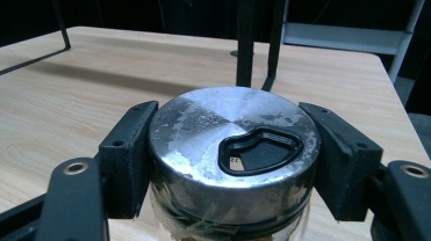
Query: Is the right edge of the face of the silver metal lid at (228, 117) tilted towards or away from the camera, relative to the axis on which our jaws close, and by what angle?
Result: Towards the camera by 1°
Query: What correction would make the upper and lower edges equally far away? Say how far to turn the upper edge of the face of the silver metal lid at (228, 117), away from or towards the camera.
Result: Turn it towards the camera by 54°
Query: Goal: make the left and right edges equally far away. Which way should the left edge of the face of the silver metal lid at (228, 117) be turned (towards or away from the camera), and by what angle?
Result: Turn it away from the camera by 4°
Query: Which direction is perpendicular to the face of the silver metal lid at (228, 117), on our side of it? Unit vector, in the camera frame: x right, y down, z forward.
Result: [0.01, -0.80, -0.60]
